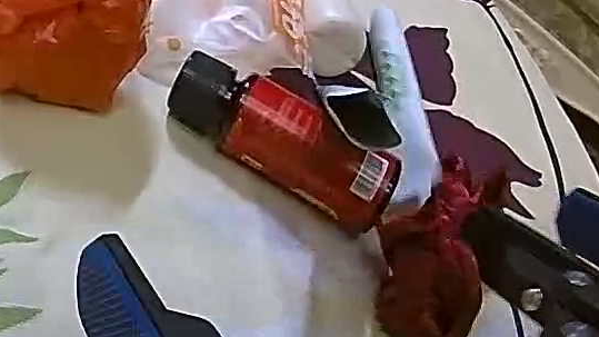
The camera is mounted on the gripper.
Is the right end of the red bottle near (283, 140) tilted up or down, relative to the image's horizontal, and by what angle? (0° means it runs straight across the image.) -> down by 32 degrees
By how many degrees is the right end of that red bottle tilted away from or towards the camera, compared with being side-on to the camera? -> towards by 2 degrees
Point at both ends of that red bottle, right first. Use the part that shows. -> (385, 207) and (177, 76)
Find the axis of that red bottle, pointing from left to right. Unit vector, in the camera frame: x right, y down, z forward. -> [0.86, 0.52, 0.01]
